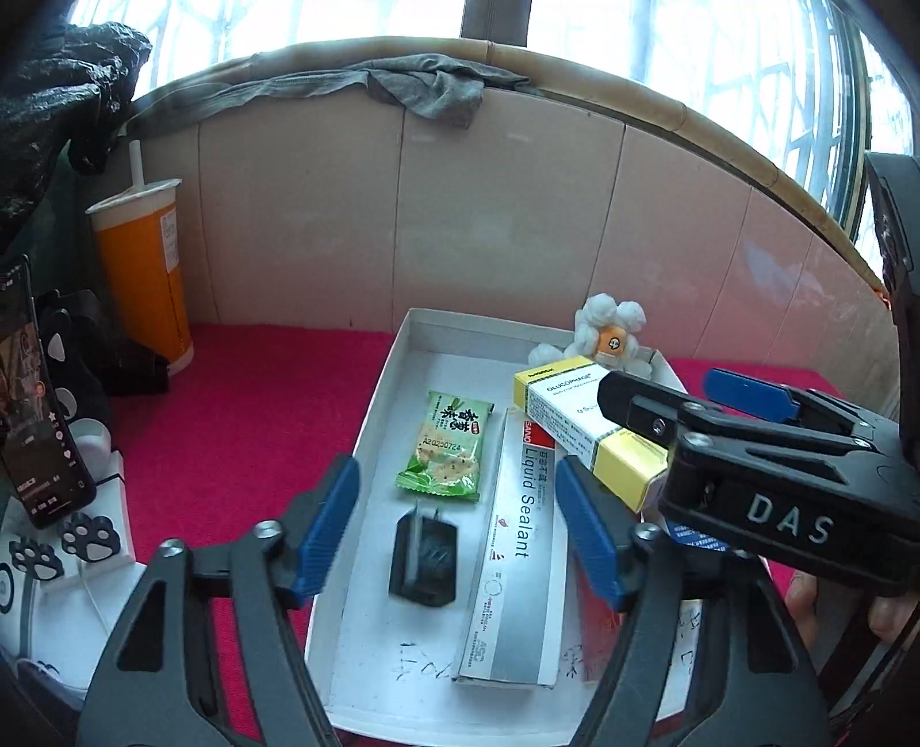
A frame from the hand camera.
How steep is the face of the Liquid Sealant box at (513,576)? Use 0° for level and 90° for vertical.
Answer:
1 degree
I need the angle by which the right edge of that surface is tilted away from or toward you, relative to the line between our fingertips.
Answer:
7 degrees away
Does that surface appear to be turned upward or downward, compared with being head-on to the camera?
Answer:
up
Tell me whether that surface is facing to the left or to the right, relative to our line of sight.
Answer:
right
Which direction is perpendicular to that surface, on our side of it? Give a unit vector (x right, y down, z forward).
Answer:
(0.14, -0.78, -0.61)
